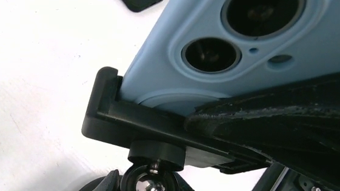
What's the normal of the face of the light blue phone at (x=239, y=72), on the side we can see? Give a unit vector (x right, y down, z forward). x=-0.19, y=0.82, z=-0.54
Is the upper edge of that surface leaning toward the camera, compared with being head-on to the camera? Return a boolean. true
